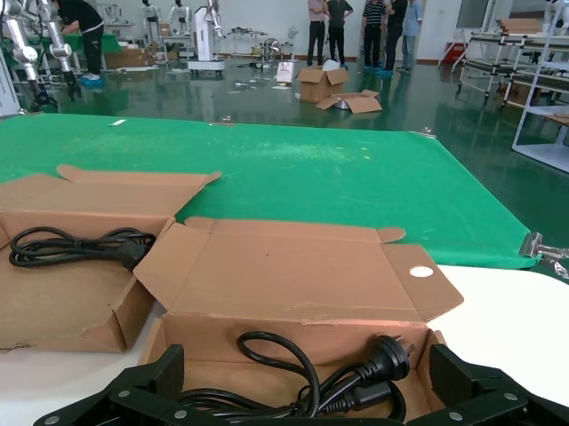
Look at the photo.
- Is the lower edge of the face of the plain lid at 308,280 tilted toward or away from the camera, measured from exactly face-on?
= Toward the camera
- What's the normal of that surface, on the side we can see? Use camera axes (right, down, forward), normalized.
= (0.04, -0.92, -0.38)
